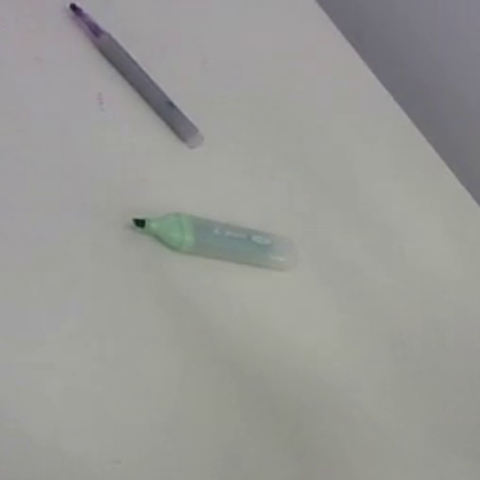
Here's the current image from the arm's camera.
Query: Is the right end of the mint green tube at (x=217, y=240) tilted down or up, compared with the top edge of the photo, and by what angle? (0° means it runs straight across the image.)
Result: down by 12 deg
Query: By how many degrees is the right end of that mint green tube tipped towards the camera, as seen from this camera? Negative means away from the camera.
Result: -26
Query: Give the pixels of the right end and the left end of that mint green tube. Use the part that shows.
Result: (x=296, y=257) and (x=133, y=222)
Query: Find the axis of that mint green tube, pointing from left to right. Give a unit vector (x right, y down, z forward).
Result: x=0.87, y=0.17, z=0.46
